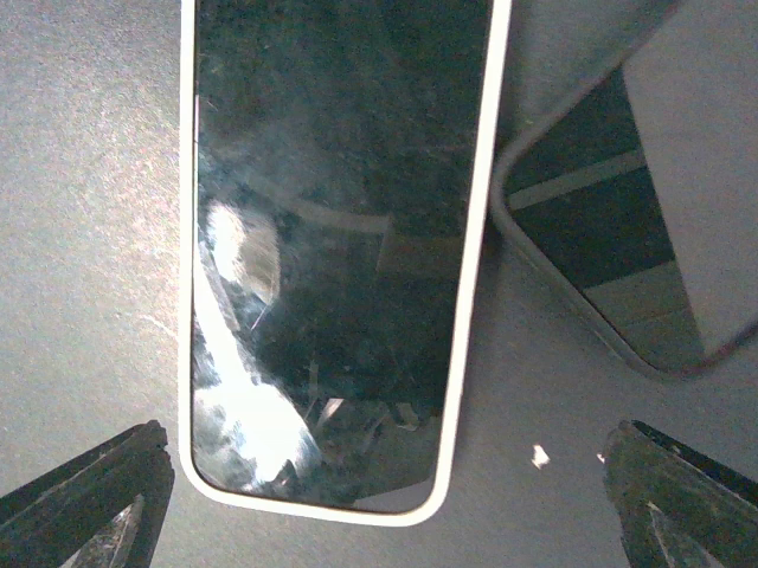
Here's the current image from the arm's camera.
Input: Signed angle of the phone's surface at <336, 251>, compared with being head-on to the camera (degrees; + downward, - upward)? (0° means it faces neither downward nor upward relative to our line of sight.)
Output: 7
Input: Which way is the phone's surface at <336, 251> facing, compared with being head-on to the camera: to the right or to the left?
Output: to the left
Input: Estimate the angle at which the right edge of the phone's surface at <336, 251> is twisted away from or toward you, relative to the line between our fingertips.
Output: 4° toward me
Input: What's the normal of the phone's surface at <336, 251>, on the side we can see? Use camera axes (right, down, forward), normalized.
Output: [-0.08, 0.19, -0.98]
